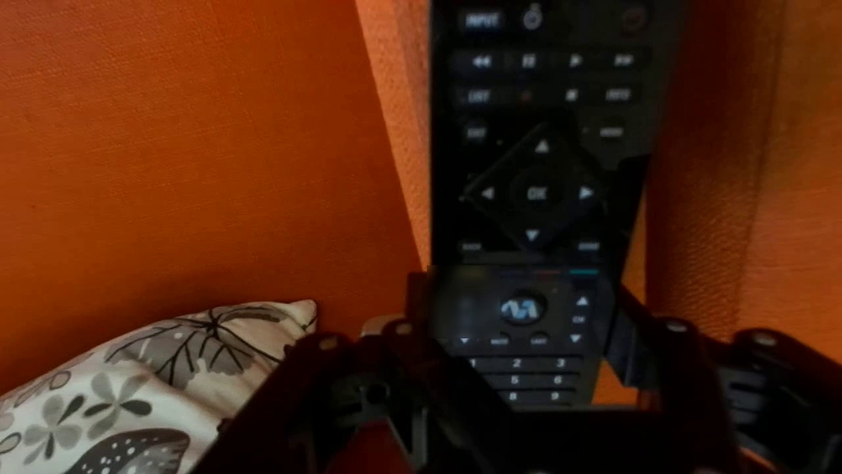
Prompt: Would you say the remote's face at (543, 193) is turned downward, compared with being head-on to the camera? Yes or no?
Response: yes

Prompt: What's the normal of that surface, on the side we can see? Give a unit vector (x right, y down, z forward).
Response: (0.02, 0.47, -0.88)

